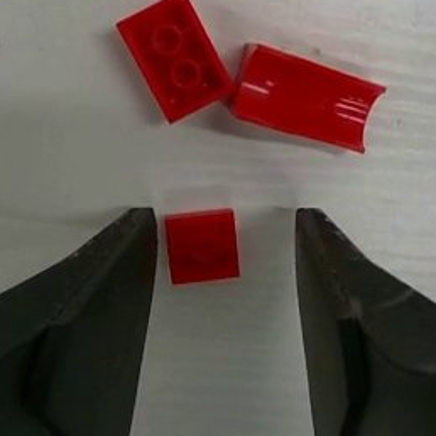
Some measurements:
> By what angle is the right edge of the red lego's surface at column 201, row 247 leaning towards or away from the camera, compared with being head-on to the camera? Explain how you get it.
Normal (right, down, forward): (0.00, 0.25, -0.97)
Result: Towards the camera by 1°.
